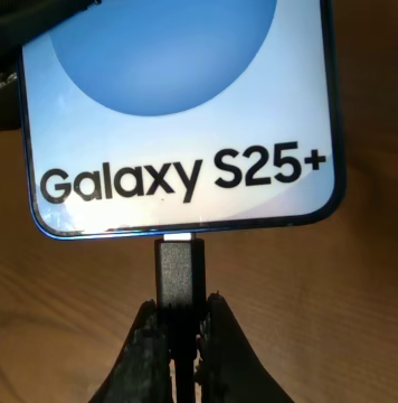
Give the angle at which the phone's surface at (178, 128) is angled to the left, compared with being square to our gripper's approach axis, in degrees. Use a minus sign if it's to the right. 15
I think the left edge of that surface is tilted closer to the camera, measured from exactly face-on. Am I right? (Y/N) N
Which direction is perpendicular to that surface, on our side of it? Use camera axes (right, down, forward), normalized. [-0.17, 0.05, -0.98]
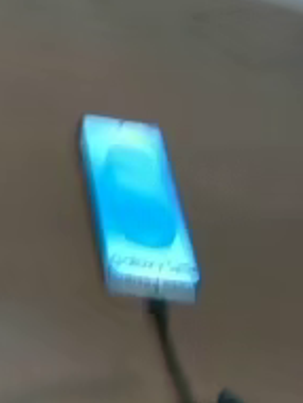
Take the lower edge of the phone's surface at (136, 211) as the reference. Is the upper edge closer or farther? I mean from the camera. farther
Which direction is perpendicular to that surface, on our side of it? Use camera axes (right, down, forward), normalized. [0.47, -0.58, -0.67]
